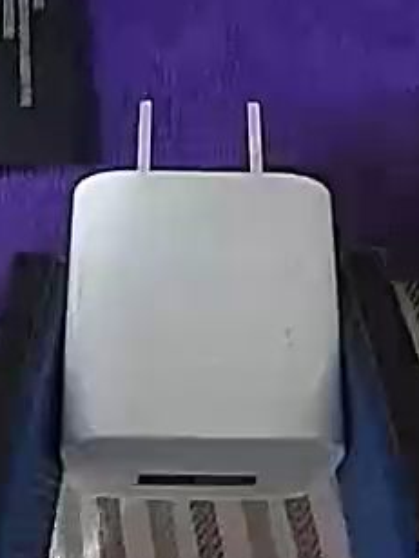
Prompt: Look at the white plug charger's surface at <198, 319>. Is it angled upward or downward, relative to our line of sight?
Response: upward

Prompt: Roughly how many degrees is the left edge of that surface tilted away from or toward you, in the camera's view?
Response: 2 deg toward me

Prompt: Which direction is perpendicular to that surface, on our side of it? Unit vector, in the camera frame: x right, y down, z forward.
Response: [0.05, -0.30, -0.95]

